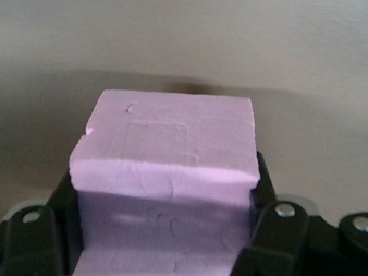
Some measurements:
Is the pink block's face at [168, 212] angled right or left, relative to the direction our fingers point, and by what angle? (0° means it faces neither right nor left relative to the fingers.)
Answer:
left by 3 deg
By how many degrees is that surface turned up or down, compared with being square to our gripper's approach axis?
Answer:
down by 4 deg
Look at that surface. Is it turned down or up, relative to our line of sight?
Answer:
down
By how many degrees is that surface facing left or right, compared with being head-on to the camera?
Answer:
left by 7 deg
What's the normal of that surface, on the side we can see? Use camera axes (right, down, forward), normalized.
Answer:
x=-0.07, y=0.45, z=-0.89
